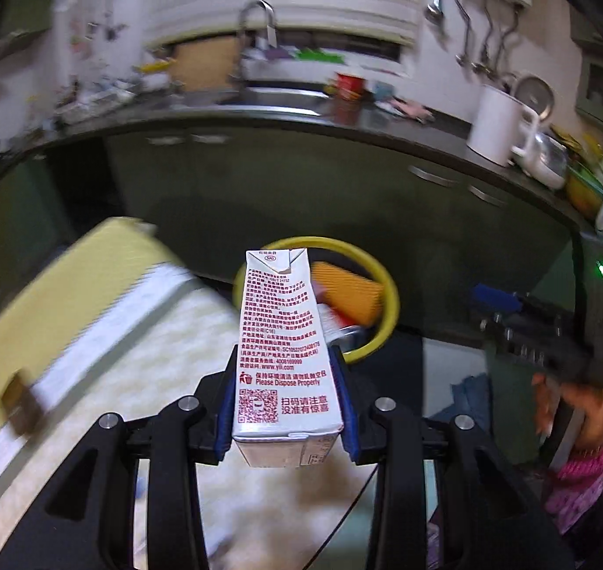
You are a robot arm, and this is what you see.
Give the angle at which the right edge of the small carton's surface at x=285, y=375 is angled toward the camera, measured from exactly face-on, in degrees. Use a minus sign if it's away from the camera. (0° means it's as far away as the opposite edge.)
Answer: -3
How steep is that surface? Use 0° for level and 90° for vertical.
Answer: 13 degrees
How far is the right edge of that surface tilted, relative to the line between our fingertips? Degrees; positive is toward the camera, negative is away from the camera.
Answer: -2
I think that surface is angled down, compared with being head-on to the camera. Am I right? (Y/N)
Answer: N
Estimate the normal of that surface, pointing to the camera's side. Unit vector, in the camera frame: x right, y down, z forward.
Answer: x=0.08, y=-0.81, z=-0.58
